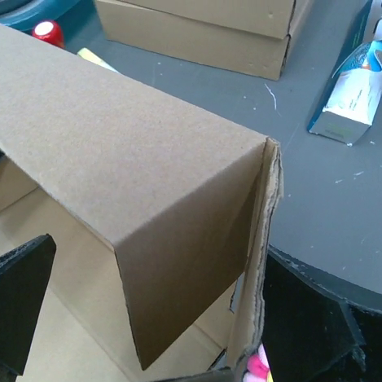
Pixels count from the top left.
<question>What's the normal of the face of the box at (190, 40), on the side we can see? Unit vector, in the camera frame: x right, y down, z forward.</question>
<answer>(-0.43, 0.80, -0.41)</answer>
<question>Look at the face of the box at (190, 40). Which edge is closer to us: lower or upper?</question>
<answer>The upper edge</answer>
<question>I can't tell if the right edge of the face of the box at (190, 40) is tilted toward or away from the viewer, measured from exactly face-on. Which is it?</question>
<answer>Toward the viewer</answer>
